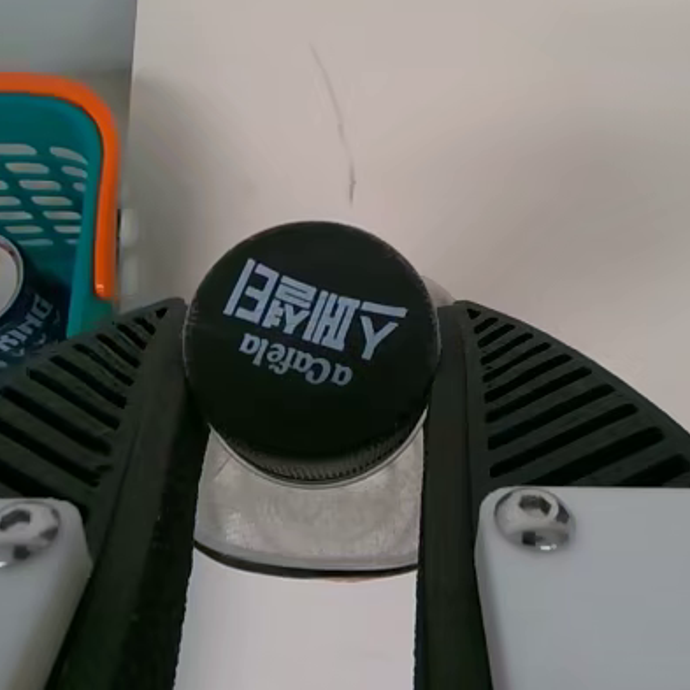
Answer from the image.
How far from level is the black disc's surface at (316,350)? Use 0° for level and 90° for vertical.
4 degrees
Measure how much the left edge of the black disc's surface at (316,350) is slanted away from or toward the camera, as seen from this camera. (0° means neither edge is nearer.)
away from the camera by 4 degrees
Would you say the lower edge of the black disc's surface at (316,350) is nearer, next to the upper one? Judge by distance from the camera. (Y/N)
Y
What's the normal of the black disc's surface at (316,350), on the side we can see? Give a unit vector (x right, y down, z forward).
(-0.03, -0.30, -0.95)
